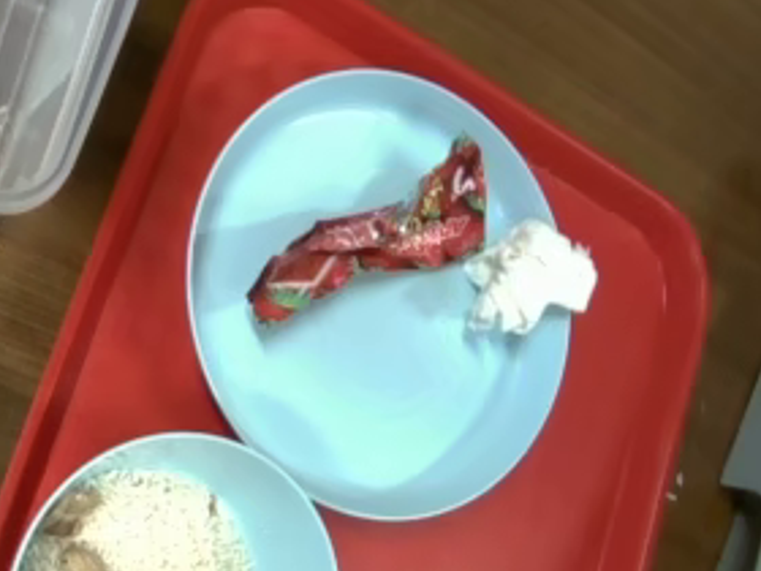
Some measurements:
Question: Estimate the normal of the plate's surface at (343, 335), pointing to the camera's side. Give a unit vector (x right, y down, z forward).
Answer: [0.57, -0.13, -0.81]

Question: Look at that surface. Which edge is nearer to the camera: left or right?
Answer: Left

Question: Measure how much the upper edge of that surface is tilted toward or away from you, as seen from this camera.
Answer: 6° away

